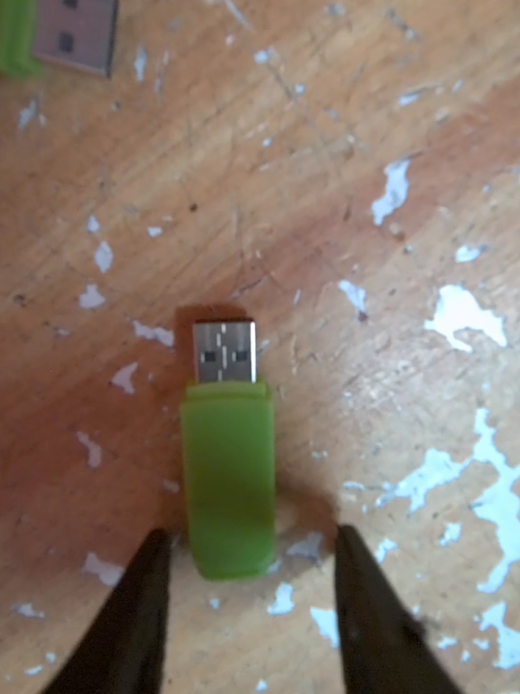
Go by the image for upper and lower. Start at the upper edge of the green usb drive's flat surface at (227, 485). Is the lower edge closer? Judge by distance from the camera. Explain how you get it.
Normal (right, down, forward): (0.09, 0.31, -0.95)
Result: no

